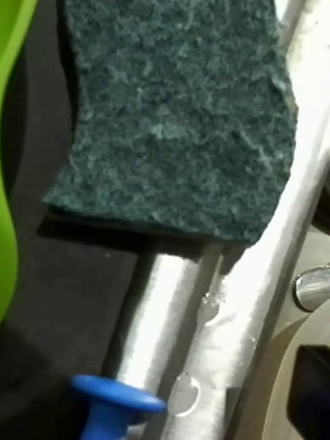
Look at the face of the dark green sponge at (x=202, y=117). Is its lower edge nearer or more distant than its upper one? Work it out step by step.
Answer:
Normal (right, down, forward): [-0.02, -0.11, -0.99]
Result: Nearer.
